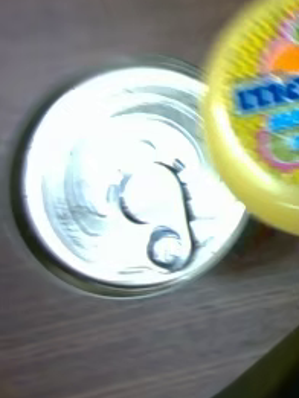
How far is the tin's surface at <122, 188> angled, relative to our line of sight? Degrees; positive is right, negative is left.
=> -33
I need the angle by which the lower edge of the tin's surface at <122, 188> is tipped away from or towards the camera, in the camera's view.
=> 2 degrees towards
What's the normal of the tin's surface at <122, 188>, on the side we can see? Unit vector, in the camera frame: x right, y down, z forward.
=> (-0.51, 0.00, -0.86)
